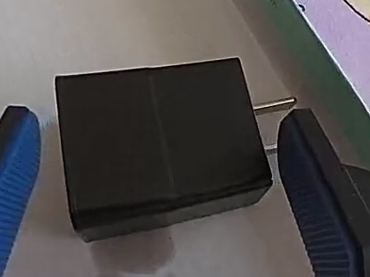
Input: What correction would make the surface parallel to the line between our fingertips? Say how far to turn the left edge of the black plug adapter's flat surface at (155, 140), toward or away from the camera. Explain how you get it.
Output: Normal (right, down, forward): [0.09, -0.32, -0.94]
Line between the fingertips: [1.00, -0.01, 0.06]
Result: turn it away from the camera by 2 degrees
